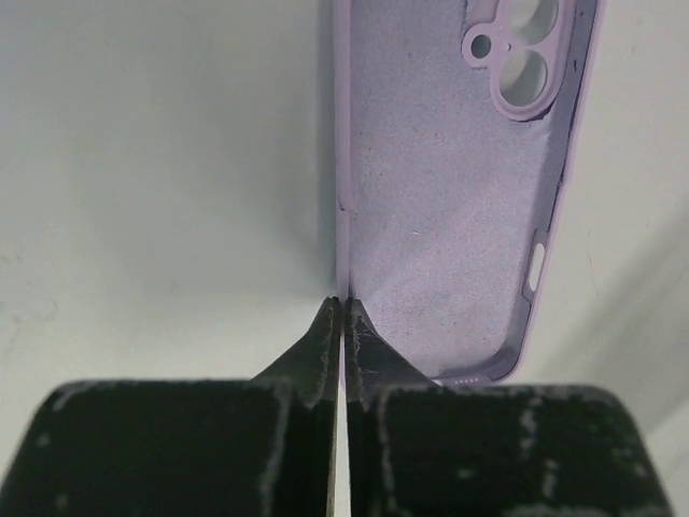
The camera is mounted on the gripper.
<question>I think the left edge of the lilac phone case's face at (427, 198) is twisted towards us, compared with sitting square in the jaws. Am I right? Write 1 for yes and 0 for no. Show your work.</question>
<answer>Normal (right, down, forward): x=0.28, y=0.45, z=-0.85
Line between the fingertips: x=1.00, y=-0.01, z=-0.01
Result: 1</answer>
